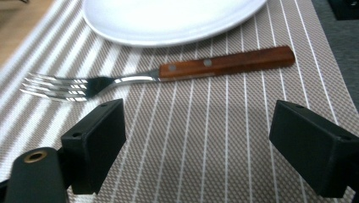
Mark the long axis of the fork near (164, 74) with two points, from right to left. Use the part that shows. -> (294, 53) and (22, 97)
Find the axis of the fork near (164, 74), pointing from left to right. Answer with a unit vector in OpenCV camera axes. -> x=0.98, y=-0.13, z=-0.17
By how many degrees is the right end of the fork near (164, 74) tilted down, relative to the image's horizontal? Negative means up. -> -9
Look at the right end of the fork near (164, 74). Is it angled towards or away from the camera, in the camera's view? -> towards the camera
